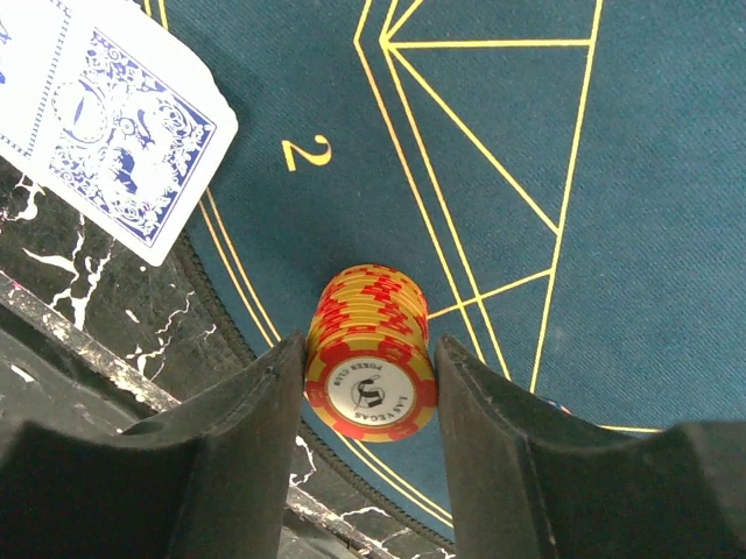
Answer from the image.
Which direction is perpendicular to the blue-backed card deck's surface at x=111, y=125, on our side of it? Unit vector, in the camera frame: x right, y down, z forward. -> x=-0.19, y=0.44, z=-0.88
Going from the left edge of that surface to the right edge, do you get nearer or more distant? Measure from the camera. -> Nearer.
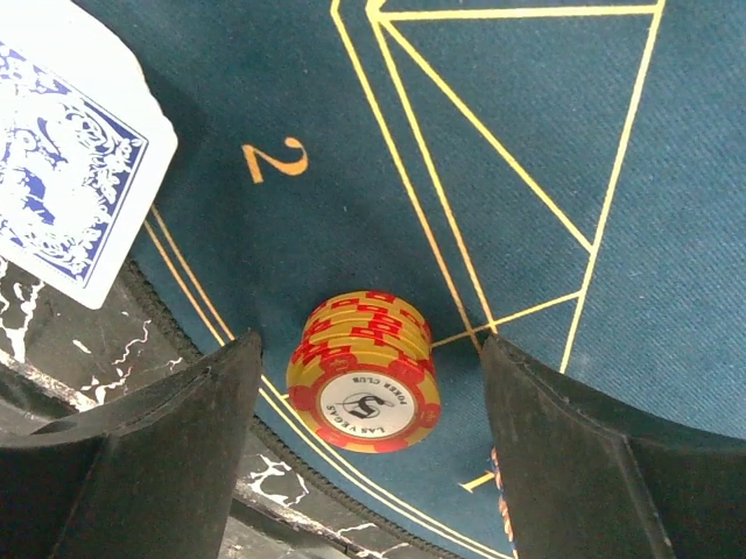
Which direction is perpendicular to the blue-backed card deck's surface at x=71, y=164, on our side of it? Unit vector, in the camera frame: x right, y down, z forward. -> x=-0.14, y=0.54, z=-0.83
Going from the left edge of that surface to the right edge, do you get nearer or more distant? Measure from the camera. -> Nearer.
